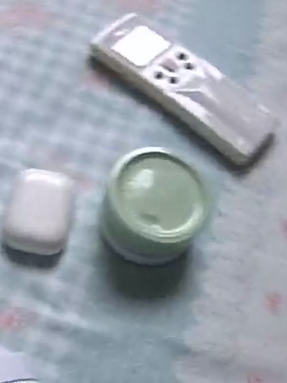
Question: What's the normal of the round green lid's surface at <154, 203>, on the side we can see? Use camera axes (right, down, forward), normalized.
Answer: (0.22, -0.46, -0.86)

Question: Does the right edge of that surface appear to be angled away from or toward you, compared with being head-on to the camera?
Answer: Away from me

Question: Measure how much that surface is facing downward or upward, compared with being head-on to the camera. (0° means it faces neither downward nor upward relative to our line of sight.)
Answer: 27° upward

